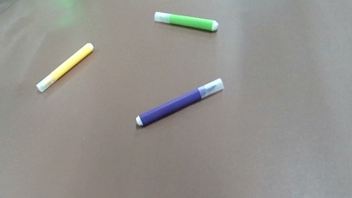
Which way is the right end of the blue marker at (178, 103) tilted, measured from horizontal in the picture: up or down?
Up.
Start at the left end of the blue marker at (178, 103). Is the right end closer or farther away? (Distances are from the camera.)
Farther away.
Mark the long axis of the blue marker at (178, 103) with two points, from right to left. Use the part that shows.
(222, 82) and (137, 123)
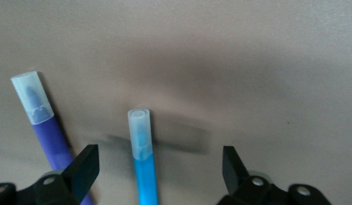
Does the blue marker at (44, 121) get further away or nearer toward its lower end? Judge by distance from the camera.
Further away.
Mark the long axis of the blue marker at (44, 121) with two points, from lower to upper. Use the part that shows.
(64, 168) and (24, 73)
